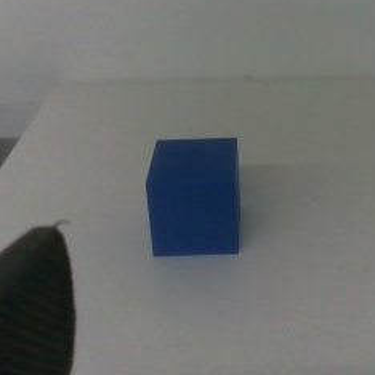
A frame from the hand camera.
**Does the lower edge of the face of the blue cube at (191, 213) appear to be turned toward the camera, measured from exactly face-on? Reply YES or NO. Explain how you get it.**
Normal (right, down, forward): x=-0.08, y=0.57, z=-0.81
Result: NO

